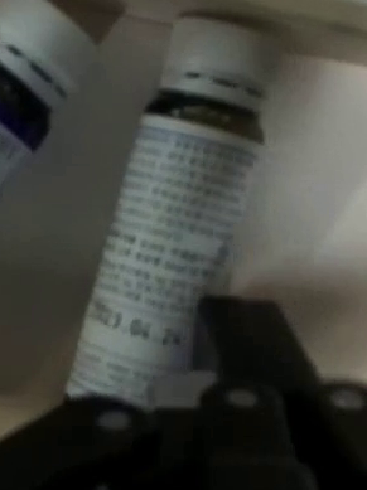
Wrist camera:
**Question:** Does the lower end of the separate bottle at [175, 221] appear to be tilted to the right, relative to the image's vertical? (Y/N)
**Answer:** N

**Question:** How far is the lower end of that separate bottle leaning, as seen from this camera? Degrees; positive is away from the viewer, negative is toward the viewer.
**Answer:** 1

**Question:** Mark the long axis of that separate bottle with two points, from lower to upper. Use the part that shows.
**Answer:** [113, 410] and [238, 26]

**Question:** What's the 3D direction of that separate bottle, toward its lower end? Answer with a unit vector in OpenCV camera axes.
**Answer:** [-0.31, 0.95, 0.04]

